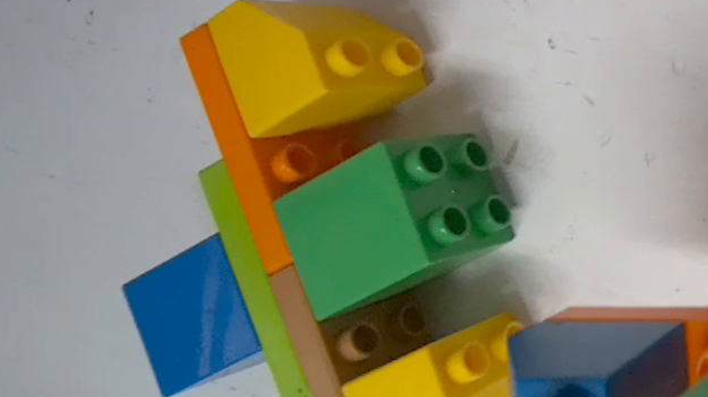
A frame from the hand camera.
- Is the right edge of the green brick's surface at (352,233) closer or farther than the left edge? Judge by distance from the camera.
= Closer
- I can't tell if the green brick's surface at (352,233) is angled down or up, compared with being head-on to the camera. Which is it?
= Down
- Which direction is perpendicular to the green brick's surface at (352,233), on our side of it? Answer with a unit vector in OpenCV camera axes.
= [-0.70, 0.14, -0.70]
